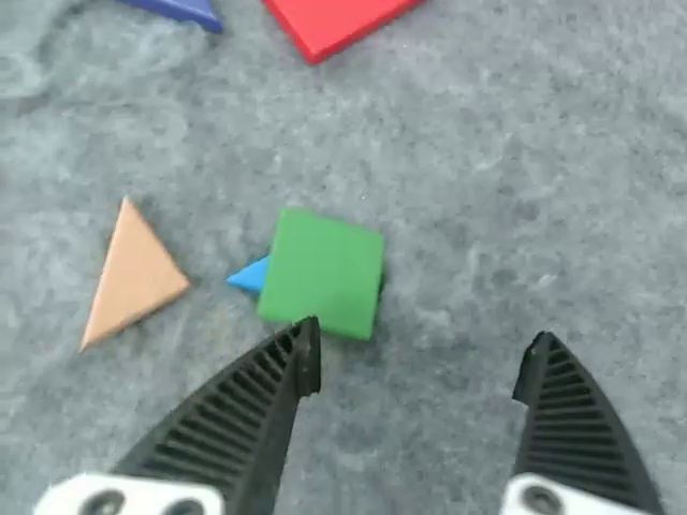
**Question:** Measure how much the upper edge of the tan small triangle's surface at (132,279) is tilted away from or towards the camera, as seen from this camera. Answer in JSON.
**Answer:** {"direction": "away", "degrees": 11}

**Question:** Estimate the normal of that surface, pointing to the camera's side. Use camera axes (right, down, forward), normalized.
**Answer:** [0.30, -0.24, -0.92]

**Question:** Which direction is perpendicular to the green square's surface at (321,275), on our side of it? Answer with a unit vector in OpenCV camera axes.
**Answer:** [0.22, -0.18, -0.96]

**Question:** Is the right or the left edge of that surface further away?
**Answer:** right

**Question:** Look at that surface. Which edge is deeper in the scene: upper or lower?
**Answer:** upper

